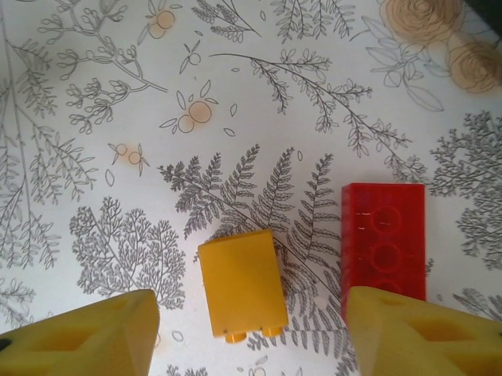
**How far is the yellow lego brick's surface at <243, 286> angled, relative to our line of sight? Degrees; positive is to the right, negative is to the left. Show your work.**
Normal (right, down, forward): [-0.08, -0.07, -0.99]
Result: -6

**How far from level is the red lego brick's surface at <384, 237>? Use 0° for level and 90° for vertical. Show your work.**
Normal (right, down, forward): [-0.09, -0.08, -0.99]
Up: [-0.08, -0.07, -0.99]
Result: 1 deg

